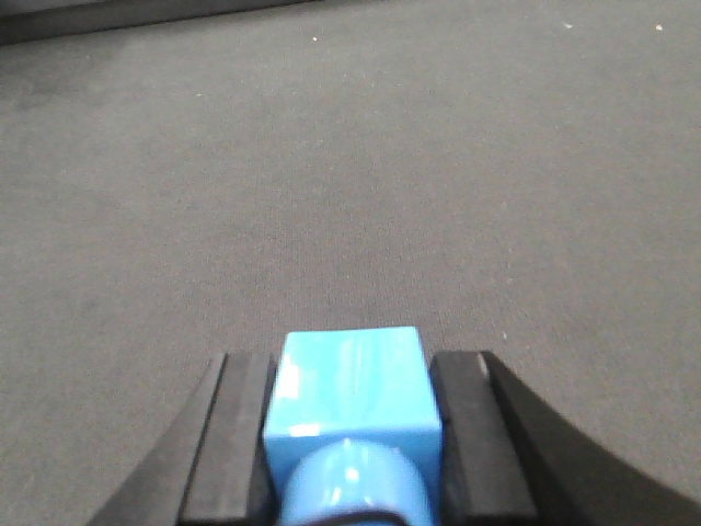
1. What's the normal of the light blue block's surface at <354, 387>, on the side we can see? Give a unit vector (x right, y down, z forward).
(0.01, -0.87, -0.50)
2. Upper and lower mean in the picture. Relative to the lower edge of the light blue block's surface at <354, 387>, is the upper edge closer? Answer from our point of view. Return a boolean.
False
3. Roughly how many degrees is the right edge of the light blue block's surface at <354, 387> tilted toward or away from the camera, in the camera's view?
1° away
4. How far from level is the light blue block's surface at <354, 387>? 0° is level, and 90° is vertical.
19°
